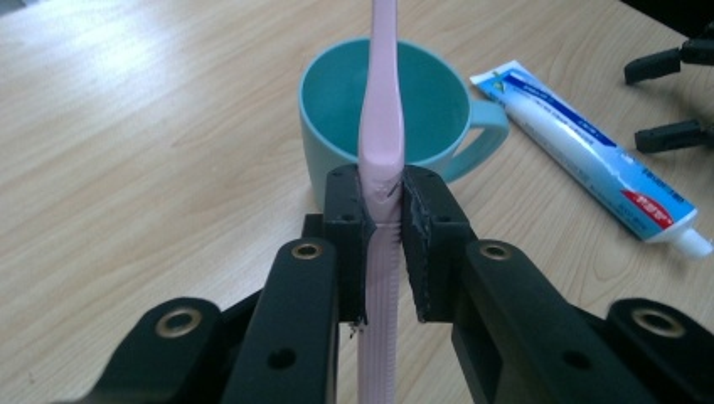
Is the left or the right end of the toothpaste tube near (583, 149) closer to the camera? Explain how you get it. Ends: right (704, 255); left (484, 63)
Axis, left to right (right, down, forward): x=0.52, y=0.74, z=-0.43
Result: right
